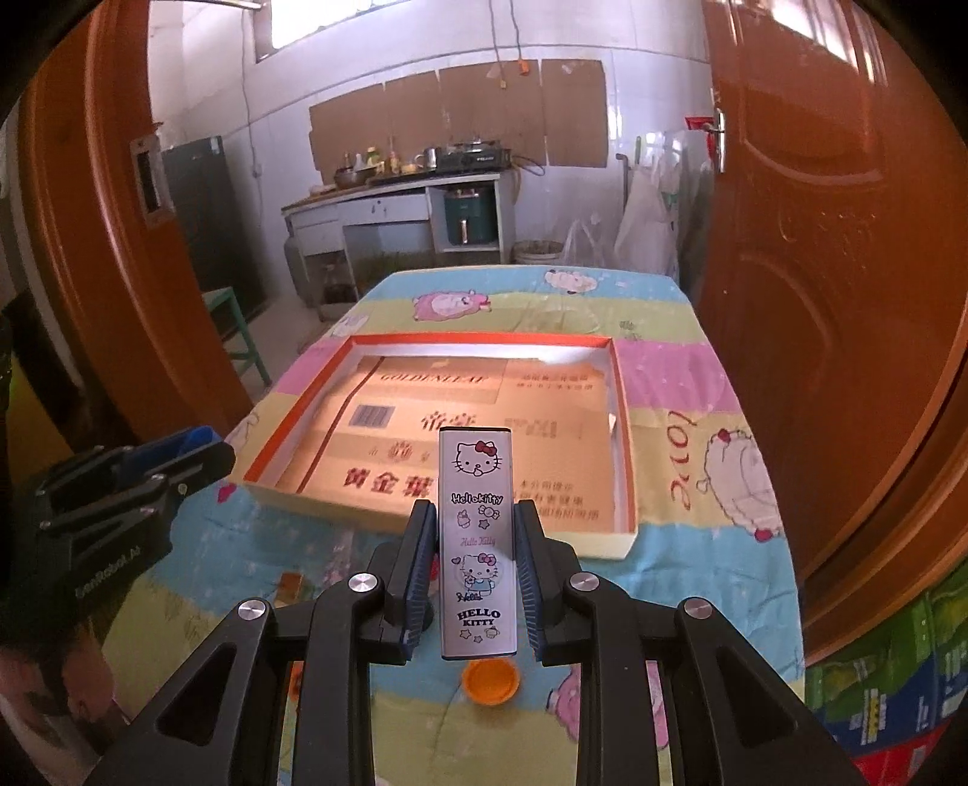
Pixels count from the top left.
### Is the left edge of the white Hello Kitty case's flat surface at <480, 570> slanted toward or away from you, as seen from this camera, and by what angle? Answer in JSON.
{"direction": "toward", "degrees": 6}

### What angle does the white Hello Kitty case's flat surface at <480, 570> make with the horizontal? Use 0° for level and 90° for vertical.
27 degrees

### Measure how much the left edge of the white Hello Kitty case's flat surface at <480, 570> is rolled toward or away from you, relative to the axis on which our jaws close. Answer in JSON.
{"direction": "toward", "degrees": 6}

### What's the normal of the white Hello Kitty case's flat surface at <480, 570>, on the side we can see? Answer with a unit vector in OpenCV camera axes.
[0.12, -0.46, -0.88]

